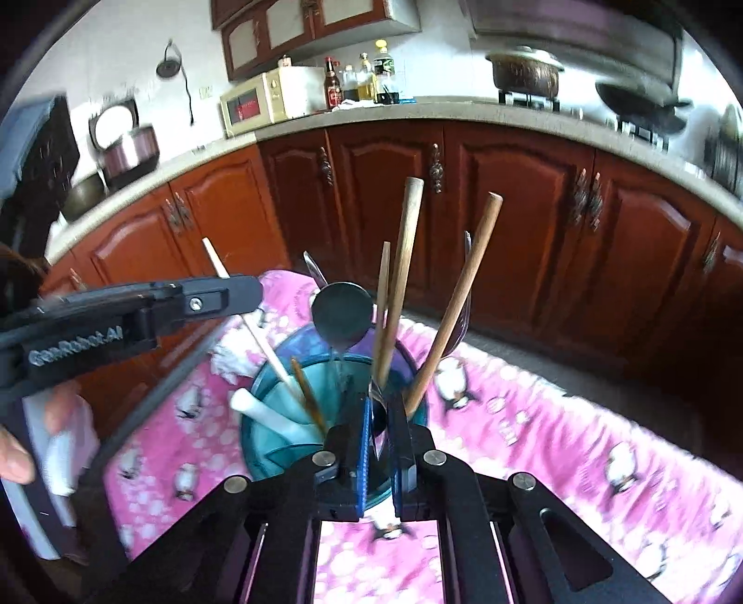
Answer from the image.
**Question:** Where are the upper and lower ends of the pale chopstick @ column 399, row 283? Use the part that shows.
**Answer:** column 415, row 177 and column 380, row 389

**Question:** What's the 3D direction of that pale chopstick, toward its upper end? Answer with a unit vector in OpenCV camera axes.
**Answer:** x=0.12, y=-0.92, z=-0.37

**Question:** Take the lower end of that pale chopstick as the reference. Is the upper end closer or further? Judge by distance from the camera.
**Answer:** closer

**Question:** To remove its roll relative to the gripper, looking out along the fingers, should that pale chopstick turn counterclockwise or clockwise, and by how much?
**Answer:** turn it CCW by 7 deg

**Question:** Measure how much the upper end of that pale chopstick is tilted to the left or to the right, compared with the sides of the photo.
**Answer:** right by 9 deg

